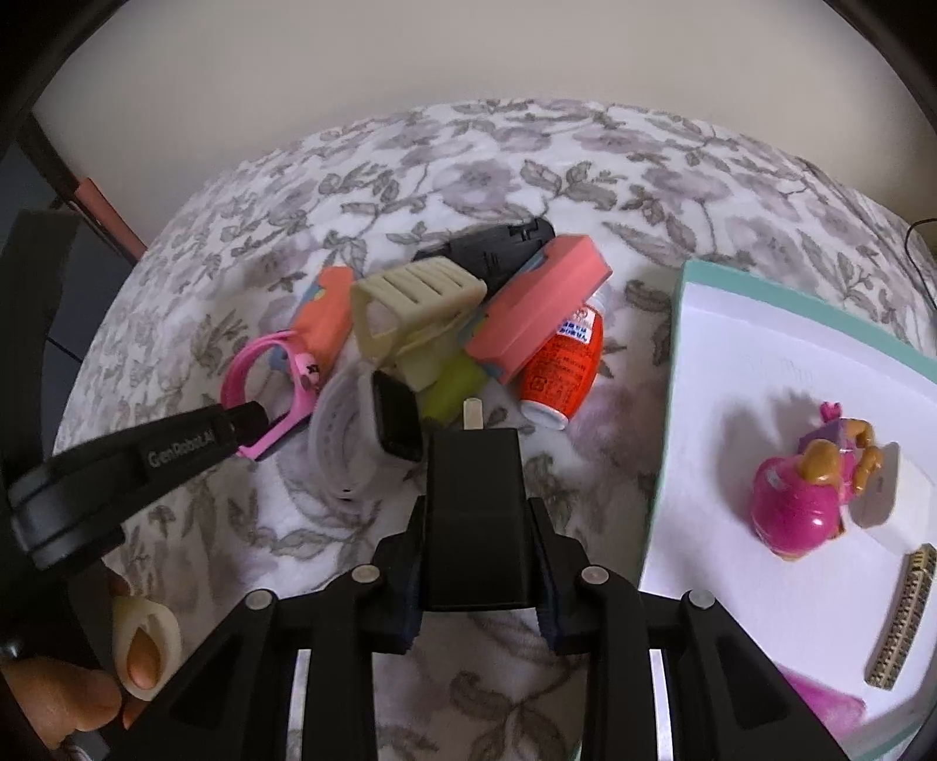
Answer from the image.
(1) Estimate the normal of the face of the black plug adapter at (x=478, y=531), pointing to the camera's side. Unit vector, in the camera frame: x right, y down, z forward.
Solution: [-0.04, -0.57, -0.82]
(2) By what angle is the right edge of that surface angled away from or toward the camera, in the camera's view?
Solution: 1° toward
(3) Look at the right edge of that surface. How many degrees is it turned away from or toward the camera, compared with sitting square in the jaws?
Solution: 1° toward
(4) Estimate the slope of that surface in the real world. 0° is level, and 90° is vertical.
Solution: 13°
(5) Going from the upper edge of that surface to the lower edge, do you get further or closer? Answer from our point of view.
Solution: Closer
